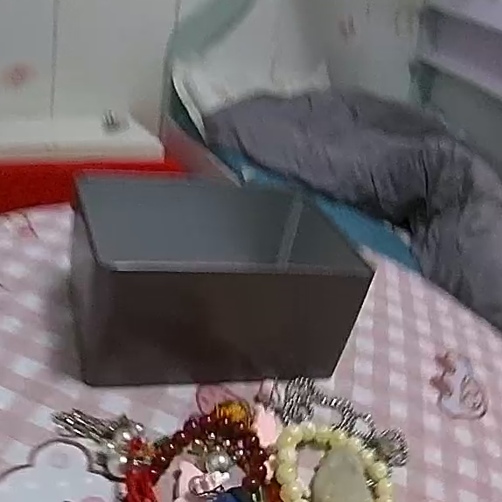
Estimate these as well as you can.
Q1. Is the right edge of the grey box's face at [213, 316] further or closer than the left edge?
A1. Further.

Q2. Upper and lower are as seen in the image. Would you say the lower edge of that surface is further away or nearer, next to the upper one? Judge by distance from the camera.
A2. Further away.

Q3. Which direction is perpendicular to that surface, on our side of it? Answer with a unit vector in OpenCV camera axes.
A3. [0.36, 0.51, -0.78]

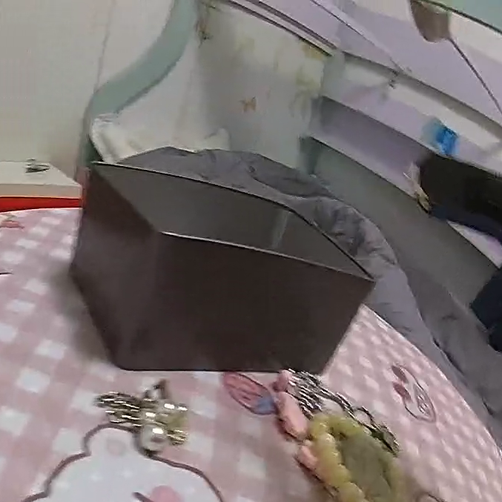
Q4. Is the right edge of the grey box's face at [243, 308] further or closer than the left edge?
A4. Further.

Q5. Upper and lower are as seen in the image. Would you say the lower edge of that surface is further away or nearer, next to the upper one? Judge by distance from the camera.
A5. Further away.

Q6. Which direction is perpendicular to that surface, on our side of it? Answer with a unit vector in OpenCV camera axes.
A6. [0.51, 0.48, -0.71]

